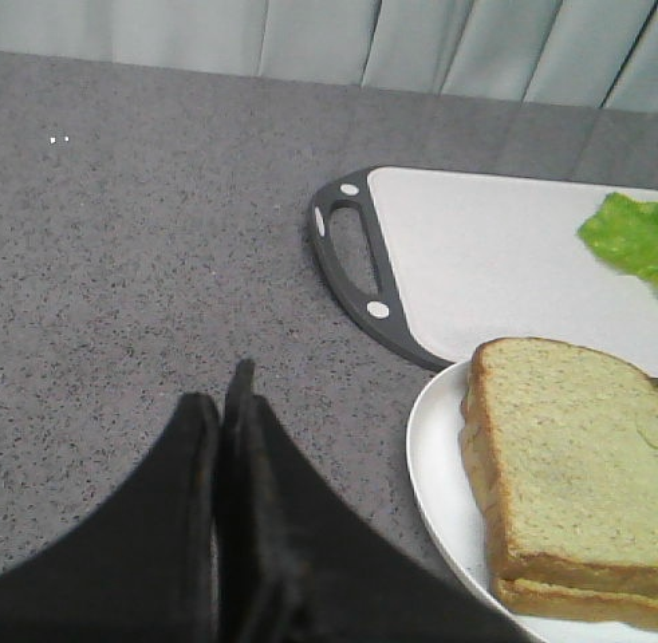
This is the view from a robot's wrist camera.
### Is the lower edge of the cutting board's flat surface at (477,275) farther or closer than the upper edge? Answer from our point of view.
closer

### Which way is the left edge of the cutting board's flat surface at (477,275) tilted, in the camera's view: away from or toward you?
toward me

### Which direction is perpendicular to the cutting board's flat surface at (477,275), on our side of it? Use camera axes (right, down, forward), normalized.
(0.19, -0.73, -0.66)

